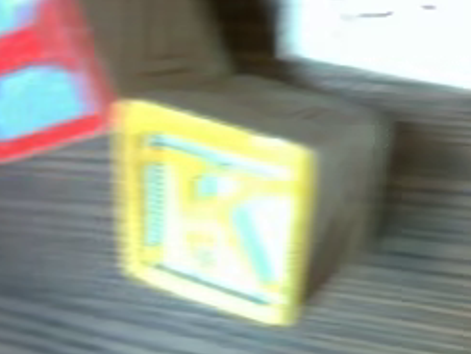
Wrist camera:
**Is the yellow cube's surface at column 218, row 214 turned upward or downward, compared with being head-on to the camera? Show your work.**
Normal (right, down, forward): [-0.54, 0.26, -0.80]
Result: downward

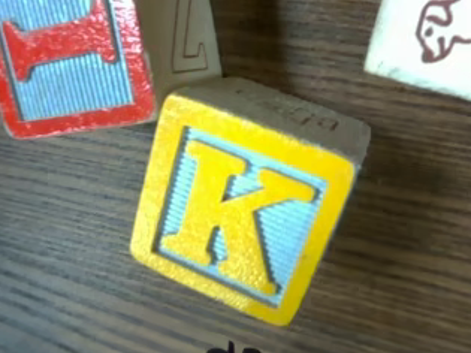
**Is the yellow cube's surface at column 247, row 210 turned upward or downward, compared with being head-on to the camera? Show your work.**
Normal (right, down, forward): [-0.31, 0.26, -0.91]
Result: downward

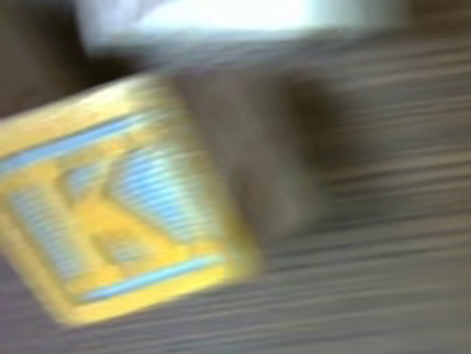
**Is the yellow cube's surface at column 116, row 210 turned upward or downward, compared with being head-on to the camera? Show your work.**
Normal (right, down, forward): [-0.41, 0.25, -0.87]
Result: downward

